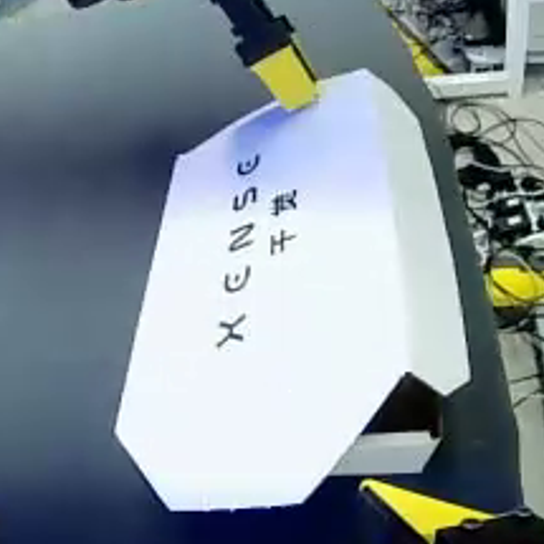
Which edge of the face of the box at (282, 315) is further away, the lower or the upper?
Upper.

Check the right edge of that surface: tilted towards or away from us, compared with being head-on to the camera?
Towards.

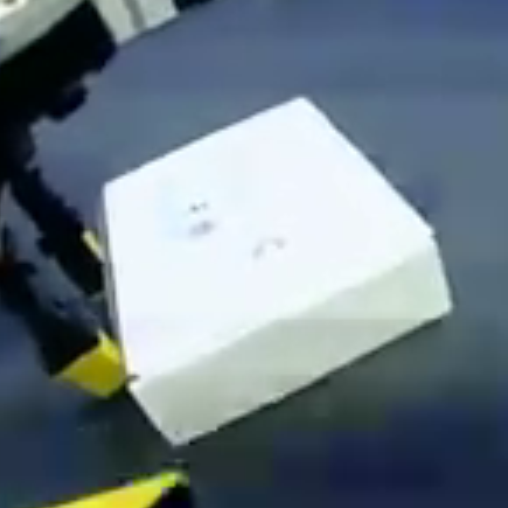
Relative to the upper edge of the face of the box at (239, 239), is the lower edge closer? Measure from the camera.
Yep.

